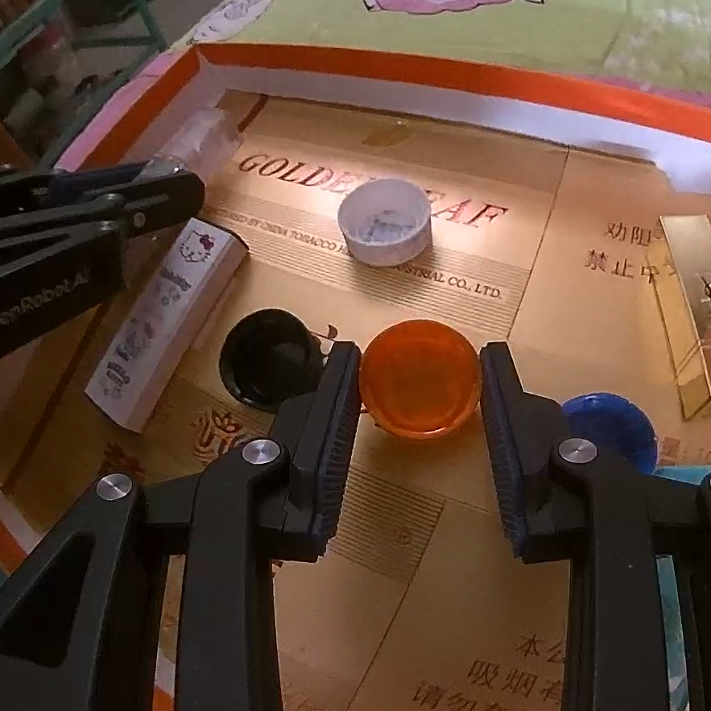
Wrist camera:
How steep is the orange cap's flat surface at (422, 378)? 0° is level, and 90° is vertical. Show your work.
Normal (right, down, forward): [-0.12, 0.00, -0.99]
Up: [-0.26, -0.39, -0.88]
Result: 25 degrees
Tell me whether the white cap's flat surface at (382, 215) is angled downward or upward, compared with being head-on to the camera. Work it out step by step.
Normal (right, down, forward): [-0.27, -0.28, -0.92]
Result: upward
